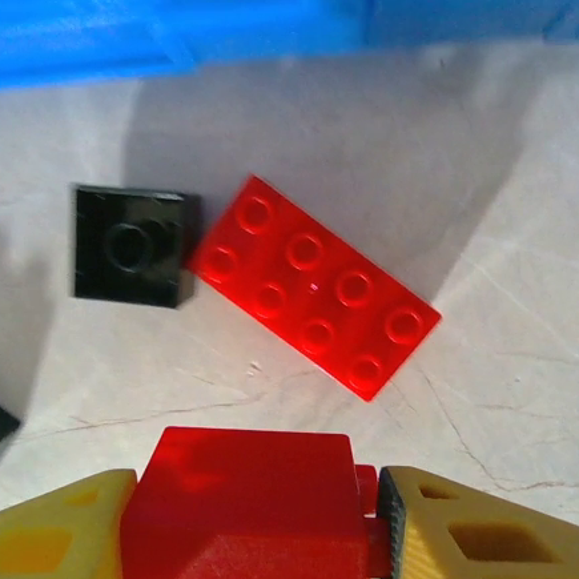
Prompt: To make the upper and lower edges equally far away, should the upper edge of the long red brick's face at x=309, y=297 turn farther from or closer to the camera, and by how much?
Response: Turn it farther from the camera by 6 deg.

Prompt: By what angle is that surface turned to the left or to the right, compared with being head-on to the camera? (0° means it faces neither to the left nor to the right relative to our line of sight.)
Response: To the left by 1 deg.

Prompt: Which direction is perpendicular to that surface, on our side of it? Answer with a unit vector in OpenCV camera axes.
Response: x=-0.06, y=0.09, z=-0.99

